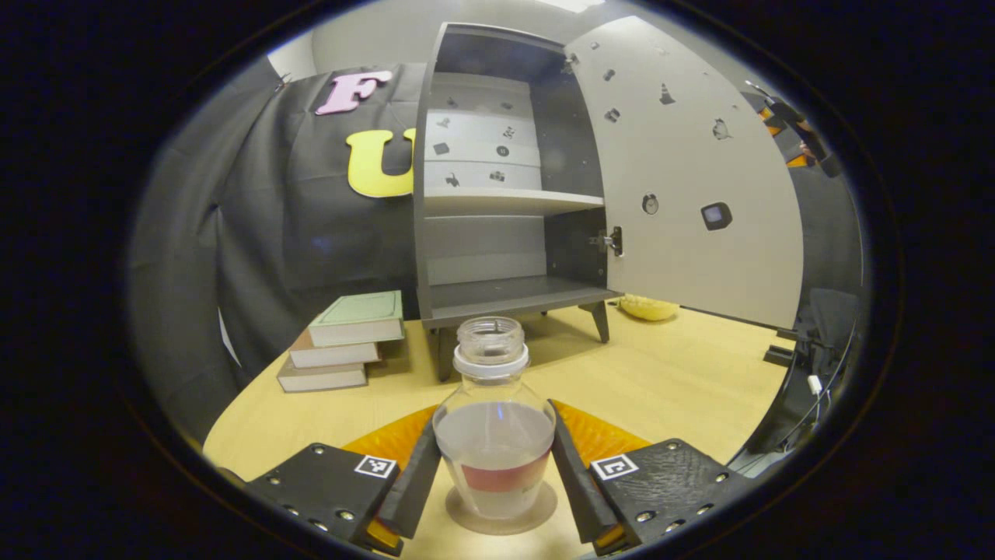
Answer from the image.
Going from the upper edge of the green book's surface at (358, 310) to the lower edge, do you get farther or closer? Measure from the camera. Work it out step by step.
Normal (right, down, forward): x=-0.02, y=-0.99, z=-0.17
Result: closer

